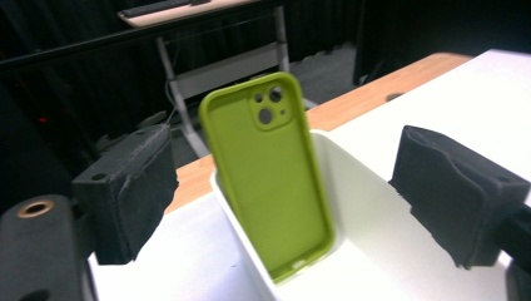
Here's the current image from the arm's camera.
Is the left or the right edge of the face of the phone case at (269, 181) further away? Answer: the right edge
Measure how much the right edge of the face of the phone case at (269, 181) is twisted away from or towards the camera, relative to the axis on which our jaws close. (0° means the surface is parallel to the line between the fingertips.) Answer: 22 degrees away from the camera
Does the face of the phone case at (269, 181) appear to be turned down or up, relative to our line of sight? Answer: down
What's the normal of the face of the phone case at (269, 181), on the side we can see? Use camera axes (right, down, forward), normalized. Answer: [0.37, 0.12, -0.92]
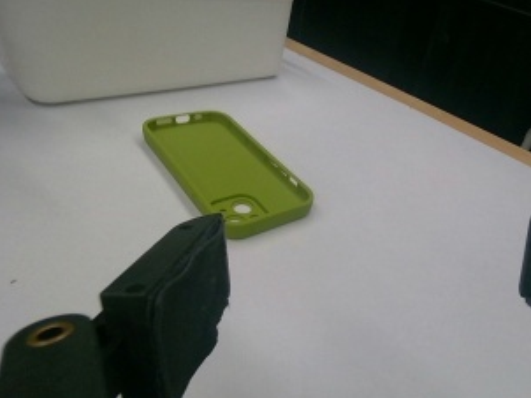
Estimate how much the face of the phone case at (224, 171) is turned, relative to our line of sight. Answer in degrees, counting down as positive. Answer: -55
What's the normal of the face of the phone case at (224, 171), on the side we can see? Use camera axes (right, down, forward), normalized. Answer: [0.07, -0.78, -0.62]
